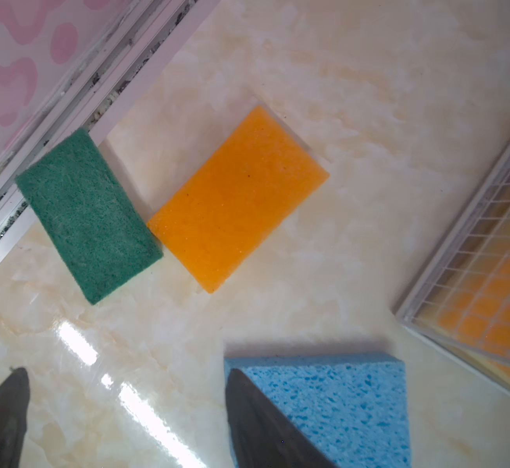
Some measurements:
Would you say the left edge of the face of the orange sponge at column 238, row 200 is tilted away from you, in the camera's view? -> no
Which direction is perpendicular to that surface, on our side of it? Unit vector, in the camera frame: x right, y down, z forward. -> [0.33, 0.01, -0.94]
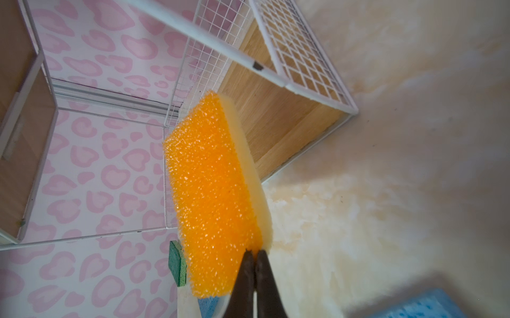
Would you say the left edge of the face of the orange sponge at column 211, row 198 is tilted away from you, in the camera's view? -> yes
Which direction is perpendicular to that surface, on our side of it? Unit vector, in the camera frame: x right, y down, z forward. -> [-0.50, -0.09, -0.86]
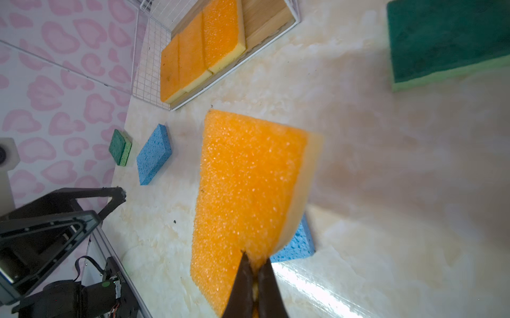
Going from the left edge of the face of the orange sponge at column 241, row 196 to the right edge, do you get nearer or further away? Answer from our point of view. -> nearer
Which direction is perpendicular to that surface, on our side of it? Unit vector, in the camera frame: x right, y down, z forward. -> [-0.70, -0.04, -0.71]
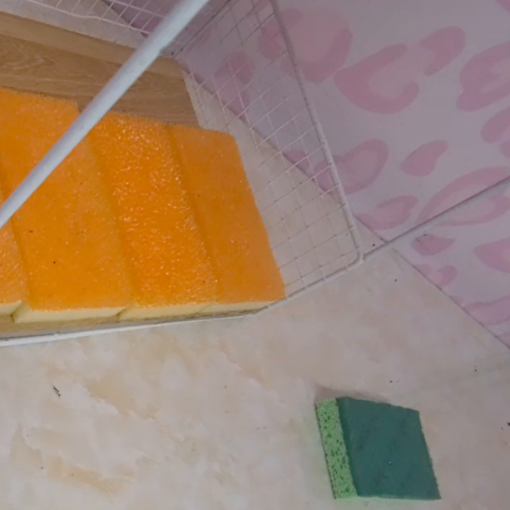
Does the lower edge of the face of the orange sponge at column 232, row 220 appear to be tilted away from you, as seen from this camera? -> no
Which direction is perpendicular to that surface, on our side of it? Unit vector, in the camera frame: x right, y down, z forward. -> [0.79, -0.41, -0.46]
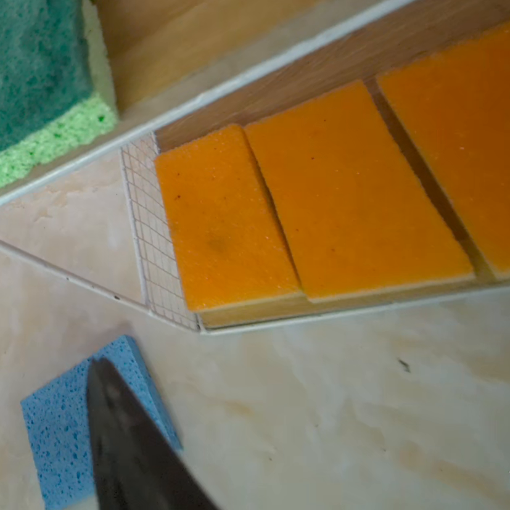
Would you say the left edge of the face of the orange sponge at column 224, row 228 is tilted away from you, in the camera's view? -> yes
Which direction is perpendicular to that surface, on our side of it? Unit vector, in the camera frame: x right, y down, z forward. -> [-0.27, -0.19, -0.94]
